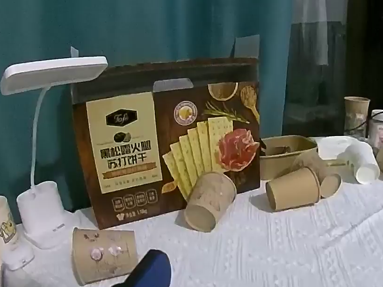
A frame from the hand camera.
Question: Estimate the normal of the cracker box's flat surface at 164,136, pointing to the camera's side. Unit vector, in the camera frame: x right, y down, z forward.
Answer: x=0.30, y=0.23, z=-0.92

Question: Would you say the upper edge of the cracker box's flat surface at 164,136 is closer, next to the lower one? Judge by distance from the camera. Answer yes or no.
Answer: Yes

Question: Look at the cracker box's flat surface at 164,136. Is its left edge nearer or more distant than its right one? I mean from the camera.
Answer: Nearer

